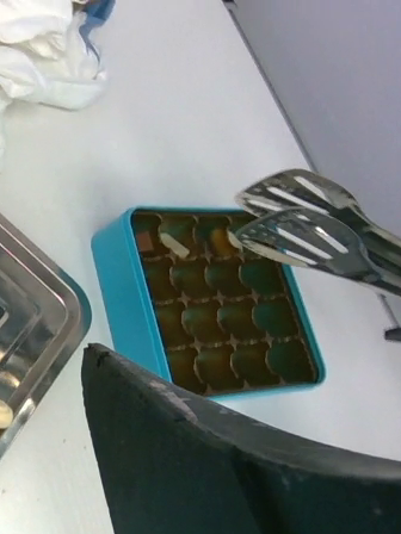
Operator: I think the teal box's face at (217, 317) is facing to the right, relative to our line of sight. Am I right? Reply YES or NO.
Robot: YES
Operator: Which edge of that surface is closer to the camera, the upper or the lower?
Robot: lower
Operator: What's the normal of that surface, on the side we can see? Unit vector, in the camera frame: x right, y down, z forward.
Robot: (0.61, -0.37, -0.70)
